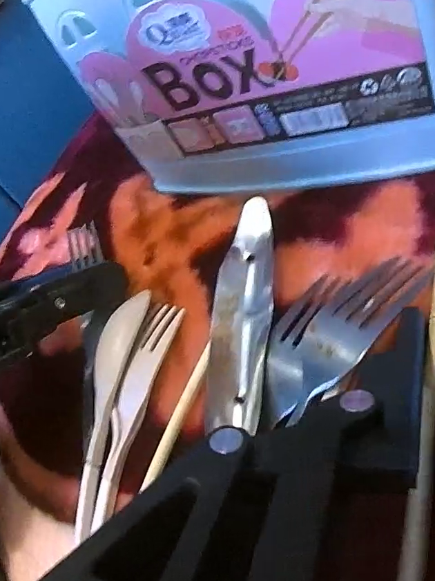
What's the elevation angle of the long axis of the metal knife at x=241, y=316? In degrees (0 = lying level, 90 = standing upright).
2 deg
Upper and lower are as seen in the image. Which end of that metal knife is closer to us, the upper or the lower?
the lower end
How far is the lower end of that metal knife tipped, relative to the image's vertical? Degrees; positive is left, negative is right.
7
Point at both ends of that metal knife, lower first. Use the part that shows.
x=231, y=435 and x=260, y=197
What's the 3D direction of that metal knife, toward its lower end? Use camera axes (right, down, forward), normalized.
[-0.18, 0.87, -0.46]
